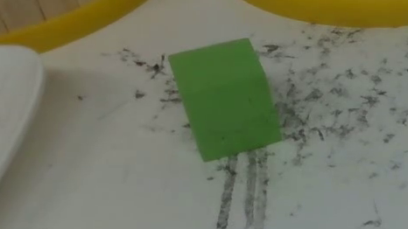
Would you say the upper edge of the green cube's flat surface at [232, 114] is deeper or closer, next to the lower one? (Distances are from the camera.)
closer
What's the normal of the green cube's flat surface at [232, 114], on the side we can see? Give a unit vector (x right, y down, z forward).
(0.11, 0.52, -0.84)
